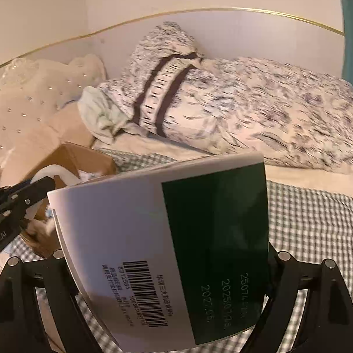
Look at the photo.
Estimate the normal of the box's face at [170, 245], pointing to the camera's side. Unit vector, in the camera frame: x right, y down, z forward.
(0.09, 0.06, -0.99)
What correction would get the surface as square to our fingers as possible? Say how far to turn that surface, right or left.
Turn it 4° left.
